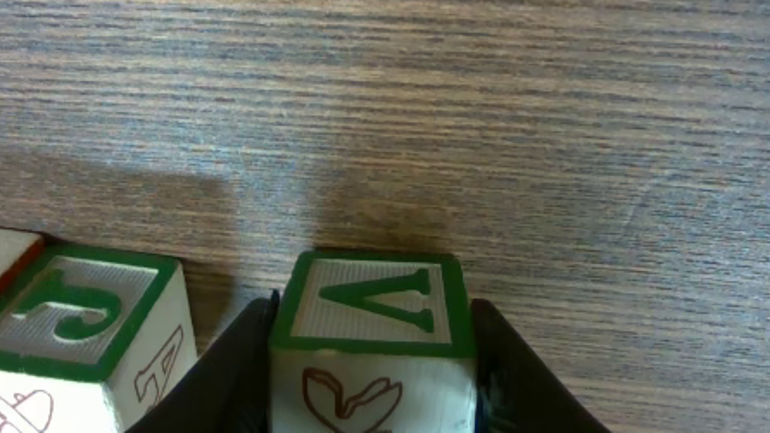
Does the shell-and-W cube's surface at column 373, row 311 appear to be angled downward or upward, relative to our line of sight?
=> up
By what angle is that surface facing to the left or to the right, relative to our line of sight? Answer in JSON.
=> {"direction": "right", "degrees": 1}
